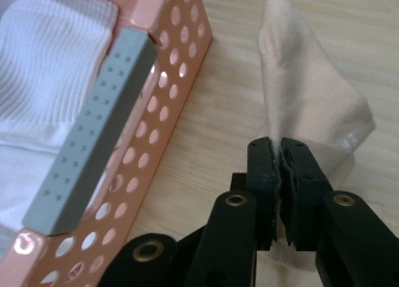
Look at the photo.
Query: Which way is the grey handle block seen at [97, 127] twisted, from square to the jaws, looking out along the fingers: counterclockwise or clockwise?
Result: CW.
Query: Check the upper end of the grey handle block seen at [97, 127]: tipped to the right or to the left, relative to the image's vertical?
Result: Right.
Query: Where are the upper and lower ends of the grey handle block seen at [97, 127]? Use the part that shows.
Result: [144, 32] and [45, 235]
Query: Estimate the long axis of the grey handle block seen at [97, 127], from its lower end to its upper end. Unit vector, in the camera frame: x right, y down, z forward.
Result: (0.37, -0.92, 0.11)
